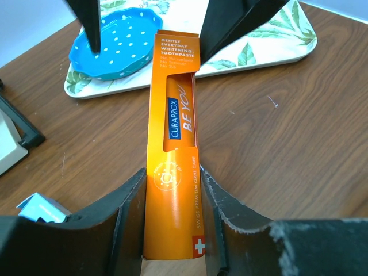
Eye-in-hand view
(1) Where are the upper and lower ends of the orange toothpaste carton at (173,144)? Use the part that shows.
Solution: (172,30) and (174,259)
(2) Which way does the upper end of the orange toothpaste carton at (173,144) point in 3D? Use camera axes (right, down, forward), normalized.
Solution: [-0.03, -0.89, 0.46]
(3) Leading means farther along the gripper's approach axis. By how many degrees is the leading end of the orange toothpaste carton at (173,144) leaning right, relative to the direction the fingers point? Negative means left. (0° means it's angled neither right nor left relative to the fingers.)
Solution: -2
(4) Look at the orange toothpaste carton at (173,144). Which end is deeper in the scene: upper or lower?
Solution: The upper end
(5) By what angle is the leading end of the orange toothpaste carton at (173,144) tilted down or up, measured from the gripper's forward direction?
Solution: 15° up
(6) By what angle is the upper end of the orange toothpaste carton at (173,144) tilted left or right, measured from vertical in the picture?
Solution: 0°
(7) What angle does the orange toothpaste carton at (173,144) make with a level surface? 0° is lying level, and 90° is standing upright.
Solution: 3°
